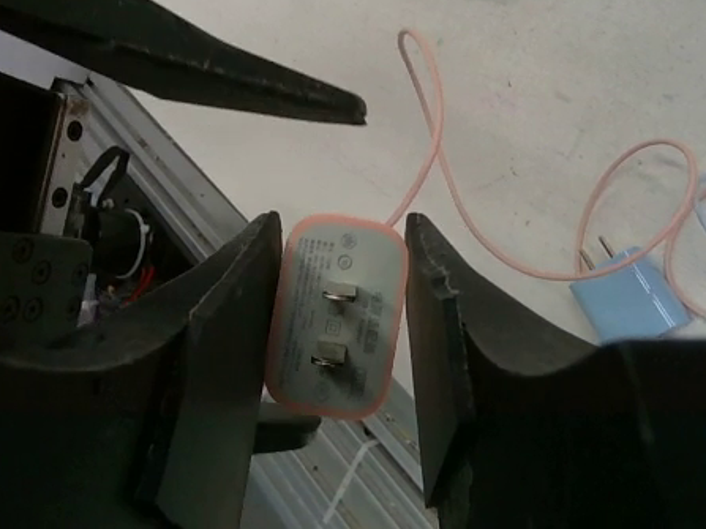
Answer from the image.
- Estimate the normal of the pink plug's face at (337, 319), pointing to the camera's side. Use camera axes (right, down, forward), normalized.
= x=-0.05, y=-0.06, z=-1.00
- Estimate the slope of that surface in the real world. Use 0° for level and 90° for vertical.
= 36°
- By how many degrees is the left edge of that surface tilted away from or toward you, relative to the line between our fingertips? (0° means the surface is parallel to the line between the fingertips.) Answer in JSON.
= {"direction": "away", "degrees": 2}
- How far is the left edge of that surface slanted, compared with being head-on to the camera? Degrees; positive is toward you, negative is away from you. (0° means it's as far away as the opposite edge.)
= -4
